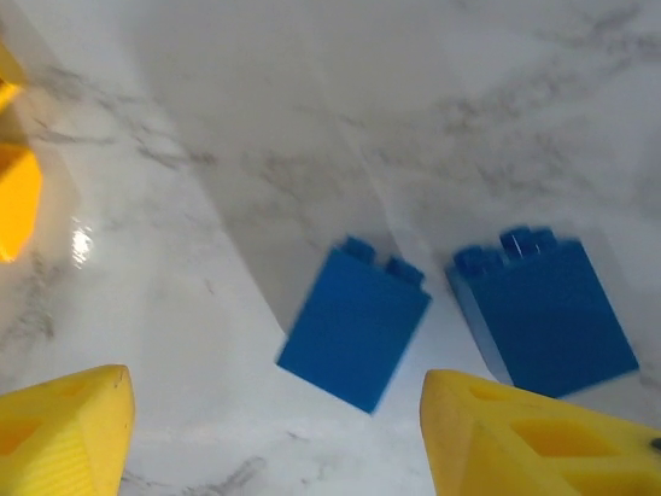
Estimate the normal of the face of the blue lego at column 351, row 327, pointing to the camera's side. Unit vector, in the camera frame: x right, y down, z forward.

x=-0.04, y=0.06, z=-1.00

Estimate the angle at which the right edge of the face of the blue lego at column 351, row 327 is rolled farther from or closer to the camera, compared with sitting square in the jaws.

closer by 8°

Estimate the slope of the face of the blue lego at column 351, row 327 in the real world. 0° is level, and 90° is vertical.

1°

